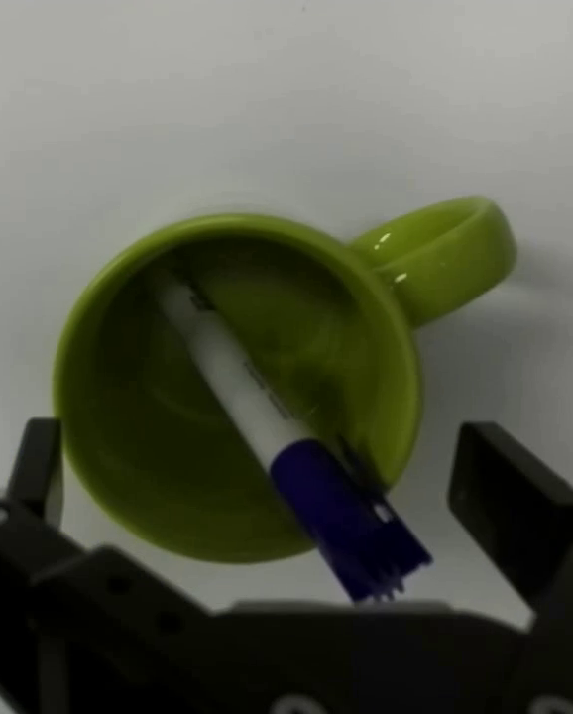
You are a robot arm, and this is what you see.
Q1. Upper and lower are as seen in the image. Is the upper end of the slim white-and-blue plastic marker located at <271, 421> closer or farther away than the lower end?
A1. Farther away

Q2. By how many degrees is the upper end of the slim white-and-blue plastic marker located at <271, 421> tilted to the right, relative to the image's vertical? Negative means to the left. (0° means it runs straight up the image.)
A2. -37

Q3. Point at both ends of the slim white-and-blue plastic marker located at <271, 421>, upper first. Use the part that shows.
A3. <154, 268> and <400, 591>

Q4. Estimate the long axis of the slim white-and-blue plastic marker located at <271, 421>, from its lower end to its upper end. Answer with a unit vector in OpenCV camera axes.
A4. (-0.52, -0.62, 0.59)

